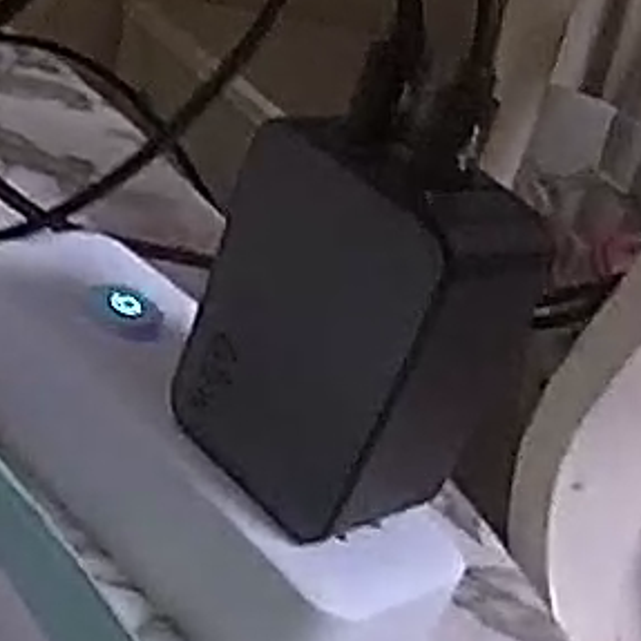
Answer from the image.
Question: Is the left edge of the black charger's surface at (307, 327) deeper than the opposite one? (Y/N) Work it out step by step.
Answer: Normal (right, down, forward): (-0.58, 0.16, -0.80)
Result: Y

